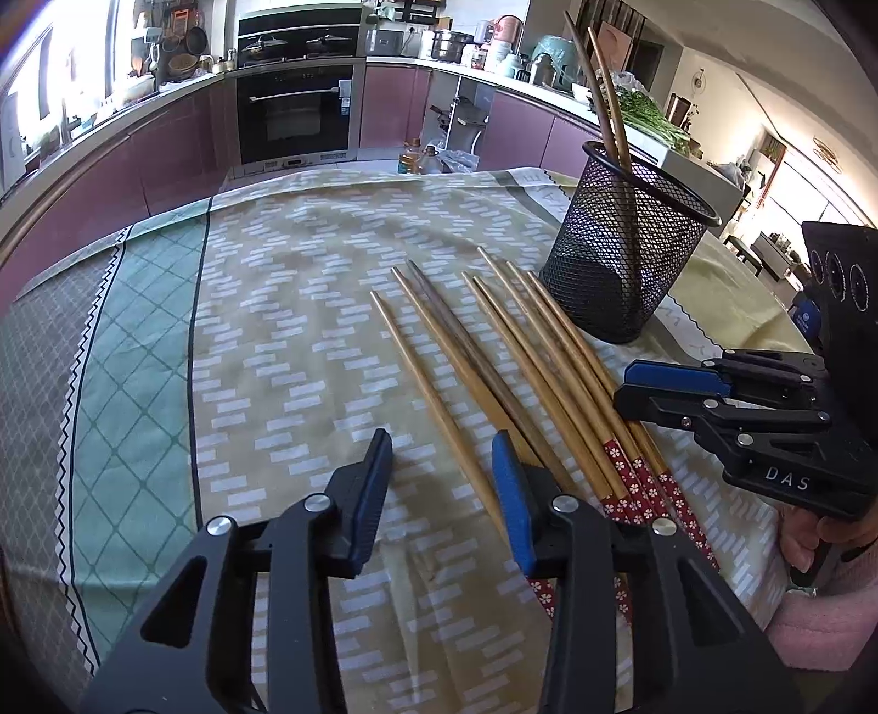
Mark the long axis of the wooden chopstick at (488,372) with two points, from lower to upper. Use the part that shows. (567,485) and (407,261)
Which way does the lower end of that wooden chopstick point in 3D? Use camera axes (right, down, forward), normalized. [0.47, 0.73, -0.50]
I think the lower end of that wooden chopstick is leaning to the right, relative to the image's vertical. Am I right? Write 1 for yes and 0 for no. 1
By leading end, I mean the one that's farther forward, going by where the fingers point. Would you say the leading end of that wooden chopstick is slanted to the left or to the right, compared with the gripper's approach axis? Left.
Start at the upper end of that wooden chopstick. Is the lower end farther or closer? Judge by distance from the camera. Closer.
